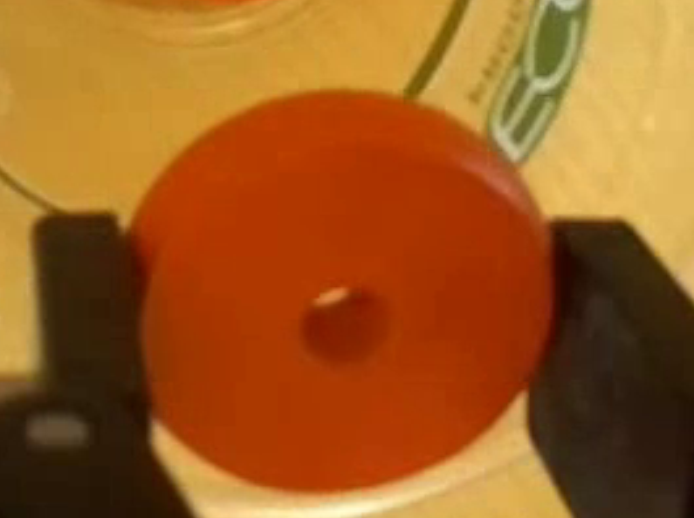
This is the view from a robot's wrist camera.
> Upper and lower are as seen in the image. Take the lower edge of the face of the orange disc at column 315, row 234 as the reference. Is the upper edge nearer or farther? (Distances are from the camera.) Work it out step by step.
Normal (right, down, forward): (0.19, 0.45, -0.87)
Result: nearer
